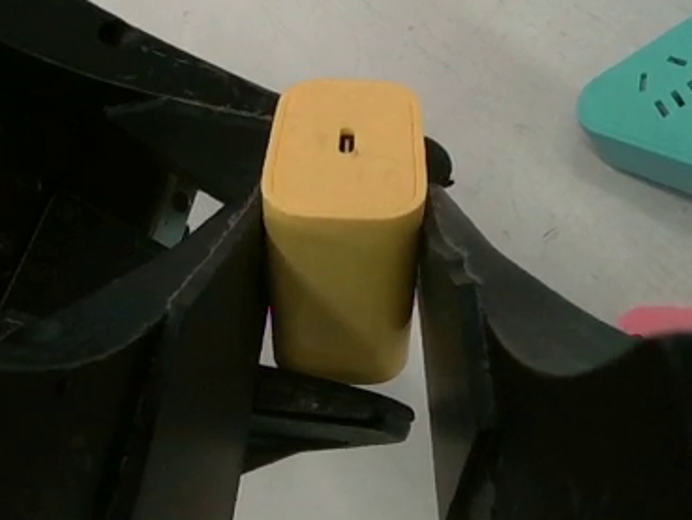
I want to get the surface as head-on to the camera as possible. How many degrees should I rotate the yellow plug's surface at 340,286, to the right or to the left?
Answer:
turn it right by 4°
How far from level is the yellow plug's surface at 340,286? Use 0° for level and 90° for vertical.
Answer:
64°
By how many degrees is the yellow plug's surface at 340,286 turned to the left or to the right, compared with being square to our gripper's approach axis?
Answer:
left by 1°
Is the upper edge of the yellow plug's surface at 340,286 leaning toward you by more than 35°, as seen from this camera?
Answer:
yes
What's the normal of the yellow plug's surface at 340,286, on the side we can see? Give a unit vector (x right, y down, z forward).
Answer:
[-0.05, 0.71, -0.71]
